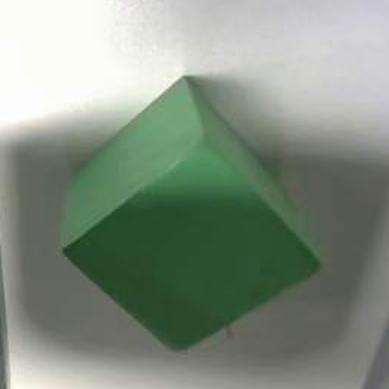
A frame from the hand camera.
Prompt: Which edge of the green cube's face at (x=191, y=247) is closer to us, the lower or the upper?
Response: Upper

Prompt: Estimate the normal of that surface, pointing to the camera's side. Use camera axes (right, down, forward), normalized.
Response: [0.11, 0.41, -0.91]

